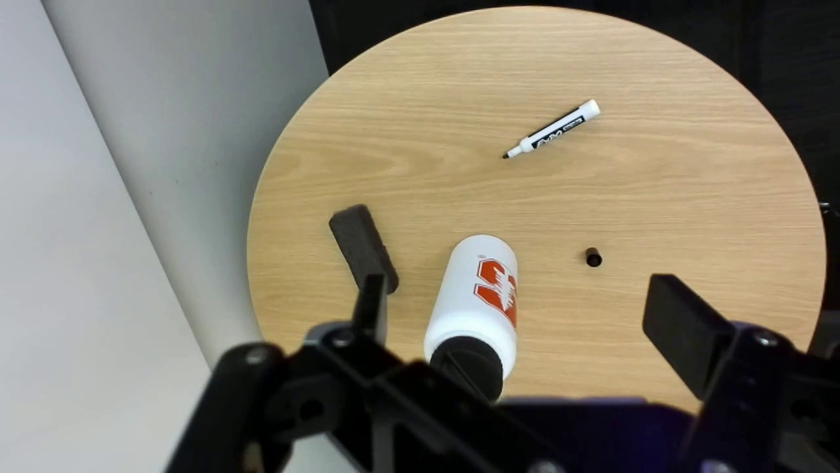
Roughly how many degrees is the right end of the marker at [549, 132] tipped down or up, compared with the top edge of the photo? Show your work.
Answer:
Ends: right [597, 105]; left [503, 158]
Result: up by 29 degrees
